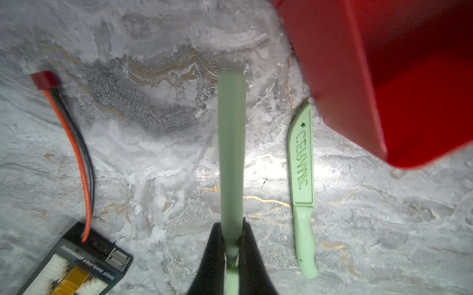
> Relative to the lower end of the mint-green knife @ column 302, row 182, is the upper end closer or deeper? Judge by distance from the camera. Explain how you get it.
Ends: upper column 299, row 104; lower column 304, row 277
Axis, lower to upper (right, down, forward): x=-0.15, y=-0.93, z=-0.34
Result: Closer.
